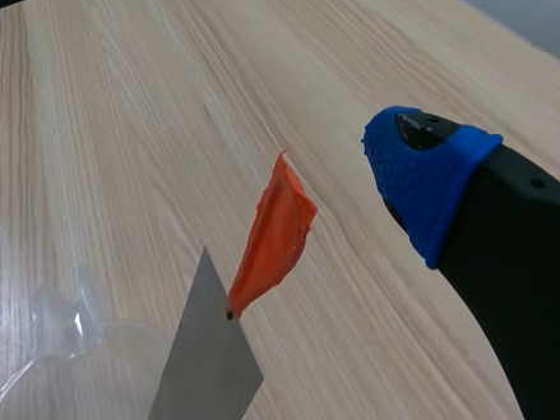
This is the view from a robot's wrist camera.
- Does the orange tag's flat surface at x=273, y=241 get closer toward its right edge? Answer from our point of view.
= Yes.
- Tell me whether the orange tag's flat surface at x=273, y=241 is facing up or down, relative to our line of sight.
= Down.
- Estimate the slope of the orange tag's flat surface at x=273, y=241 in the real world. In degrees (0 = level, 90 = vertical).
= 61 deg.
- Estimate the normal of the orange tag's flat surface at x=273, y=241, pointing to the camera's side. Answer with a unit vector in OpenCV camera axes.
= x=-0.80, y=0.12, z=-0.59
